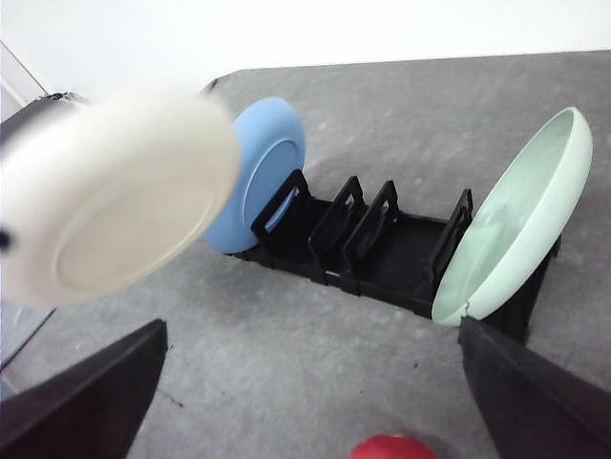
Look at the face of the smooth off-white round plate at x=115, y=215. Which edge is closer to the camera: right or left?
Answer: Left.
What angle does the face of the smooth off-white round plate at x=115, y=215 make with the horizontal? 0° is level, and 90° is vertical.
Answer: 65 deg.
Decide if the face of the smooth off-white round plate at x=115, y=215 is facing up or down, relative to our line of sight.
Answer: Down.
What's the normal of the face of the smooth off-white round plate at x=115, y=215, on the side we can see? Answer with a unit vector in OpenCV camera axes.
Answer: x=0.70, y=0.62, z=-0.37
